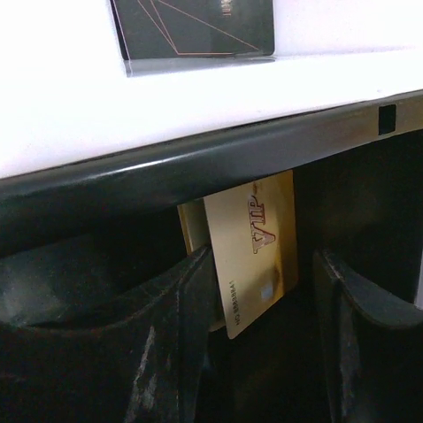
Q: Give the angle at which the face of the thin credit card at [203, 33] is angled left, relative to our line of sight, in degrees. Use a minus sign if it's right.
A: -24
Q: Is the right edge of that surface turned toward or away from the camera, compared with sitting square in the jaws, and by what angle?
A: 35 deg away
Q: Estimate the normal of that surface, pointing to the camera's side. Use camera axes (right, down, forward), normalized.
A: [0.42, 0.26, -0.87]
